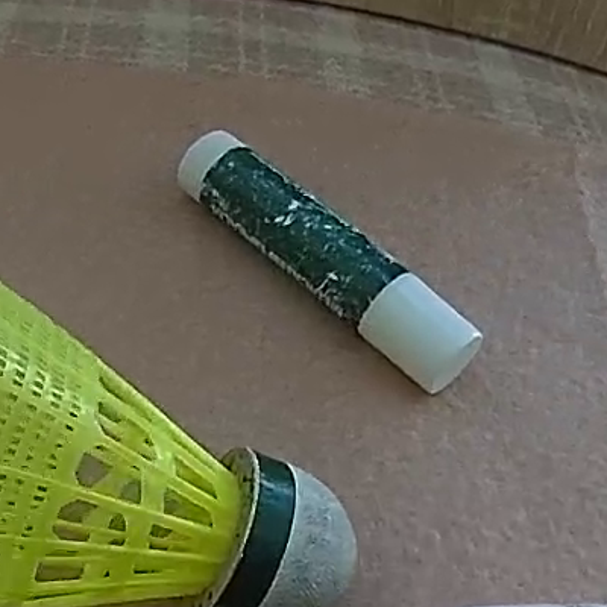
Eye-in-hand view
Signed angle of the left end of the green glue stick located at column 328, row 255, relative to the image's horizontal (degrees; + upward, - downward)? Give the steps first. Ends: left column 190, row 146; right column 461, row 371
Result: 40
